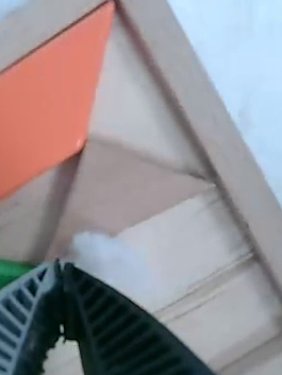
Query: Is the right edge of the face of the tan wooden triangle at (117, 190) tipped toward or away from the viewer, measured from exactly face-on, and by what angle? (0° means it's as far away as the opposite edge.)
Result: 9° away from the viewer
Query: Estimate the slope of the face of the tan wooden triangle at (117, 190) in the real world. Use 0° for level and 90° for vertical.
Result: 6°
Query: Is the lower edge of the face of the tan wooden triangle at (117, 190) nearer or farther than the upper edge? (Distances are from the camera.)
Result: farther
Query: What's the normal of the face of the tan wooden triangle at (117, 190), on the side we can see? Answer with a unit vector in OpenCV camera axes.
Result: x=0.20, y=0.24, z=-0.95
